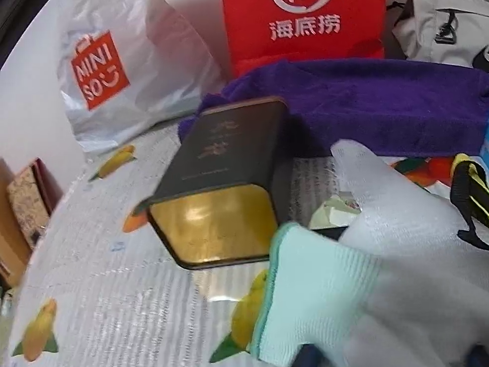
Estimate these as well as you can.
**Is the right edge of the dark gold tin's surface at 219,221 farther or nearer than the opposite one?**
Nearer

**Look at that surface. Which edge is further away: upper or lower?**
The lower edge

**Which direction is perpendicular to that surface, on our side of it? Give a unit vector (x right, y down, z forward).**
(-0.15, 0.61, -0.78)

